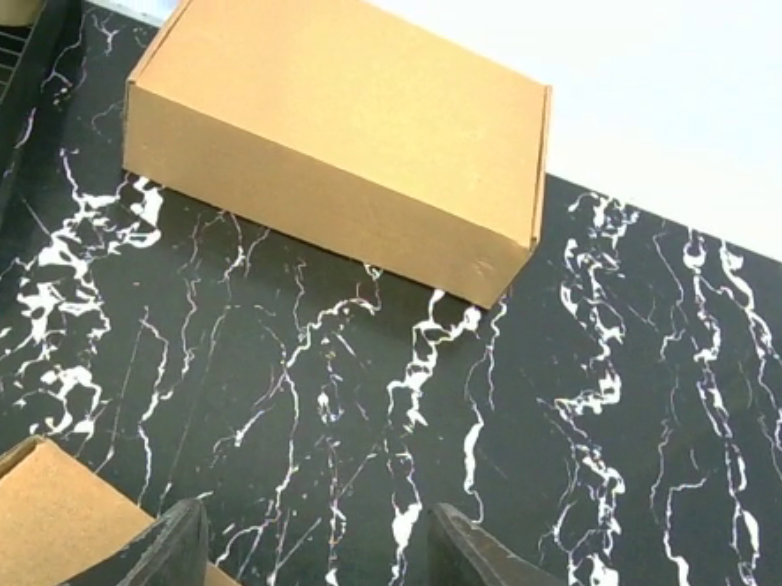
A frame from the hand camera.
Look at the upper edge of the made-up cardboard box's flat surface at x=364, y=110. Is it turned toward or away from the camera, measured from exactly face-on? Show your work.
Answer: Normal (right, down, forward): x=0.35, y=-0.61, z=-0.71
Result: Away from the camera.
